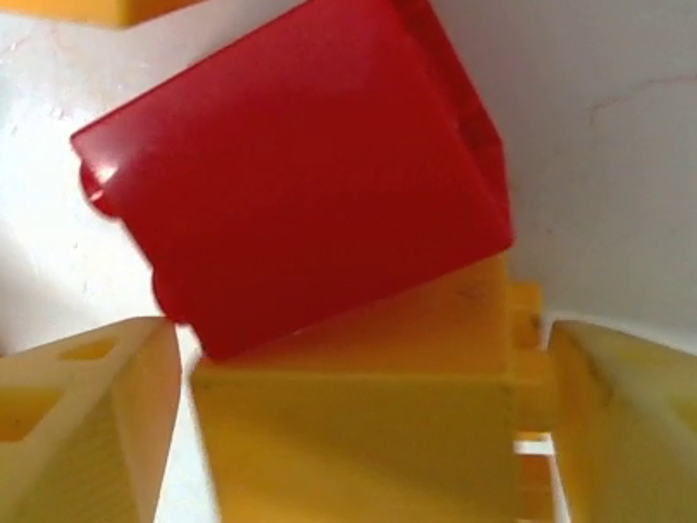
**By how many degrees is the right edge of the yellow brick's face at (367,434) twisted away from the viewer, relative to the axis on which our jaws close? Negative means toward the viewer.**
-6

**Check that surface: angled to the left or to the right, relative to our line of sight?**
Left.

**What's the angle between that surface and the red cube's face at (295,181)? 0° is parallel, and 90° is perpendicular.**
4°.

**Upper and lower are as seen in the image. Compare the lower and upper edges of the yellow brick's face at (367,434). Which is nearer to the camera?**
Upper.

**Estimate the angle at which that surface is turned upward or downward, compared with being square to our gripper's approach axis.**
Up by 8°.

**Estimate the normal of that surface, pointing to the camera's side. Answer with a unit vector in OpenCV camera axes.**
[-0.13, 0.52, -0.85]

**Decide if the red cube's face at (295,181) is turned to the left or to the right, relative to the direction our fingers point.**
Left.

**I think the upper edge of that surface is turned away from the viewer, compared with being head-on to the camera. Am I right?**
Nope.

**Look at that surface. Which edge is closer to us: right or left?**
Right.

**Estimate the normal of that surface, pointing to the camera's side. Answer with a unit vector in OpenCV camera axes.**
[-0.18, 0.48, -0.86]

